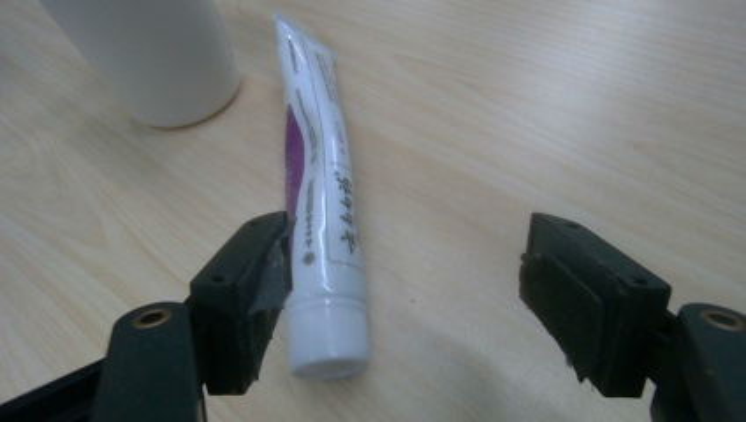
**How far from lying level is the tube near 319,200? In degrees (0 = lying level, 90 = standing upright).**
2 degrees

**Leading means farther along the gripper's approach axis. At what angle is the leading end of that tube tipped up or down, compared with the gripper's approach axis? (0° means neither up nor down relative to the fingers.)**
up by 38 degrees

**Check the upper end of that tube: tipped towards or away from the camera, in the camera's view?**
away from the camera

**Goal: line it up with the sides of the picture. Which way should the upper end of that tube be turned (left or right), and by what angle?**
turn it right by 4 degrees

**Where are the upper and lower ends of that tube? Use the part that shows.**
305,16 and 332,378

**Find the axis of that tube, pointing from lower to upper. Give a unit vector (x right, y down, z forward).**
(-0.14, -0.82, 0.56)

